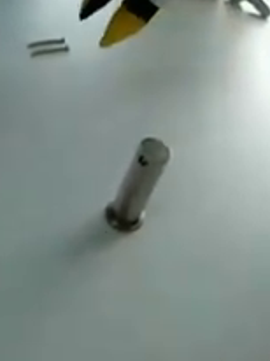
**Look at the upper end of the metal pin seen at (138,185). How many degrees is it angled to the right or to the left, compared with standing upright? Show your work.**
Ends: upper (160,140); lower (116,228)
Axis, lower to upper (right, down, forward): x=0.32, y=-0.68, z=-0.66
Up: x=0.30, y=-0.68, z=-0.67
Result: 1° to the right

